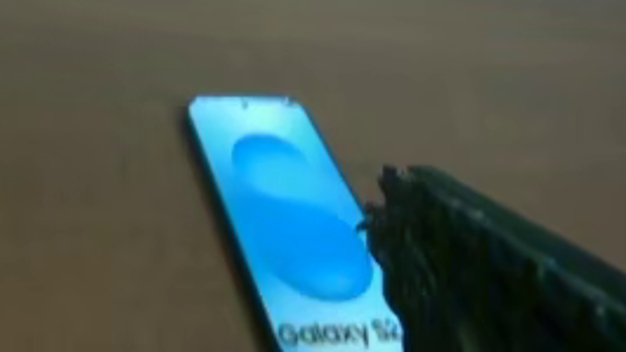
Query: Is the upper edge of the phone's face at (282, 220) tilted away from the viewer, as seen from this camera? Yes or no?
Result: yes
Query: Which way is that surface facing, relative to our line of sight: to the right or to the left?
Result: to the right
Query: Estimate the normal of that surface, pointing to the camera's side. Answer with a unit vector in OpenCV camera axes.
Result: [0.33, -0.67, -0.66]
